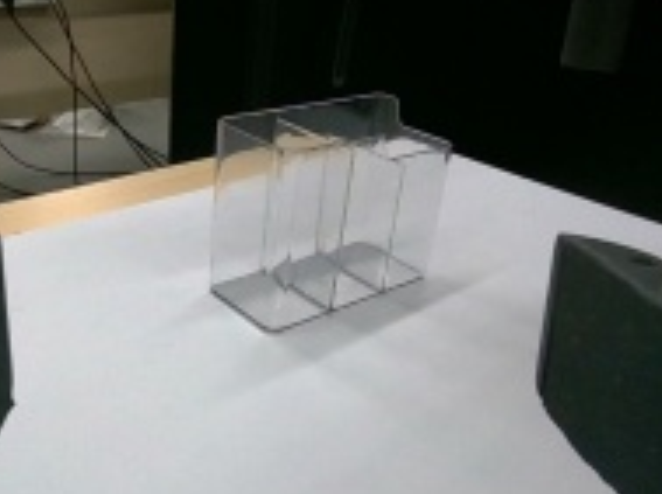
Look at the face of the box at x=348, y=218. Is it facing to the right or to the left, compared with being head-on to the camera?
Right.

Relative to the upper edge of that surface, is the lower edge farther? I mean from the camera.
Yep.

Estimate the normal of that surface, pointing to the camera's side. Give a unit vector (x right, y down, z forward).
(0.65, 0.41, -0.64)

